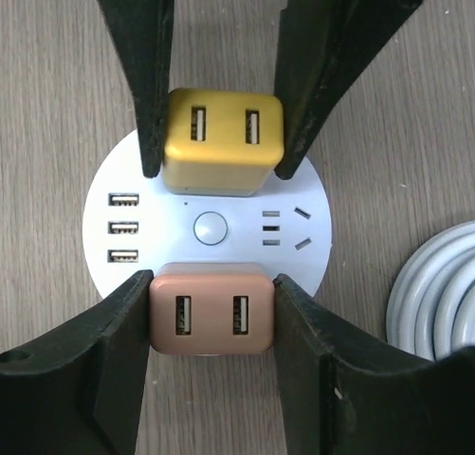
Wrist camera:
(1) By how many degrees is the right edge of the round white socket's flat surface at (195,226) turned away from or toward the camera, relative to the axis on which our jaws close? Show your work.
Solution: Normal (right, down, forward): [0.14, -0.10, -0.98]
Line between the fingertips: [1.00, 0.00, 0.05]
Result: Away from the camera by 5 deg
